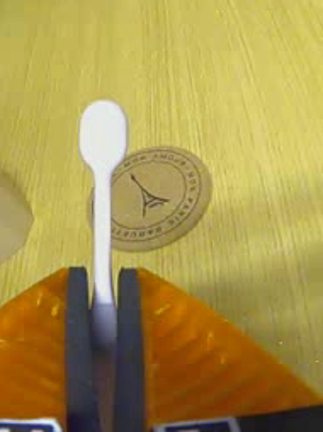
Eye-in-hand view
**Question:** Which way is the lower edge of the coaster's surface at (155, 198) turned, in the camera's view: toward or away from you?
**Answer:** Toward.

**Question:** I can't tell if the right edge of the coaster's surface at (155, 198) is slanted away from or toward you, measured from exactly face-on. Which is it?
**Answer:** Toward.

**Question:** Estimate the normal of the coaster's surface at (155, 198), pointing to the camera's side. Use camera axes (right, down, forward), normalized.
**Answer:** x=-0.36, y=-0.46, z=-0.81

